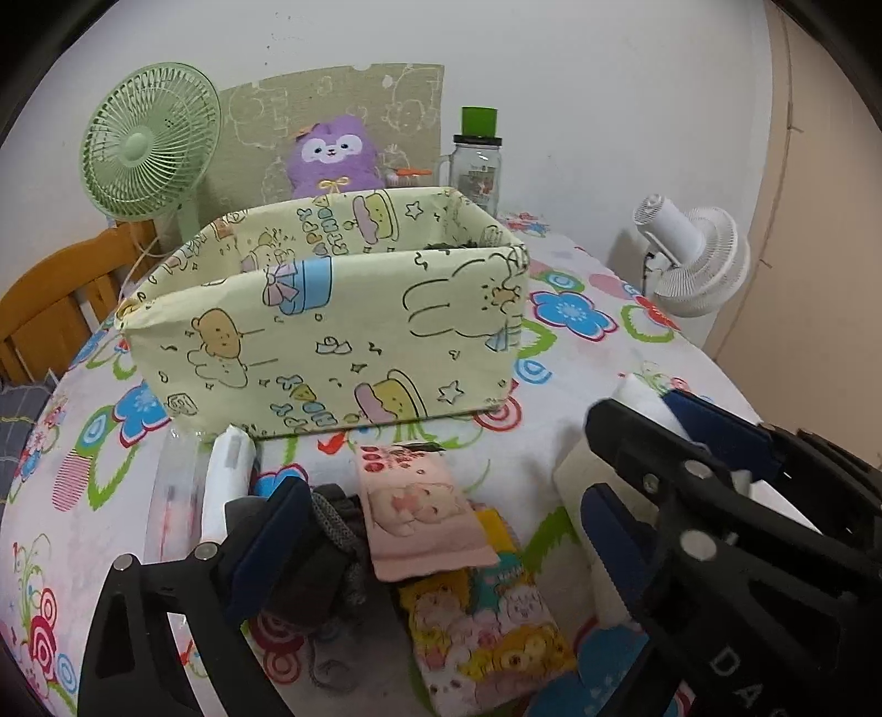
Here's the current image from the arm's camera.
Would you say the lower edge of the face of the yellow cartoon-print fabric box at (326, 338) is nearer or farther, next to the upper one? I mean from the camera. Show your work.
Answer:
Normal (right, down, forward): (0.22, 0.63, -0.75)
Result: farther
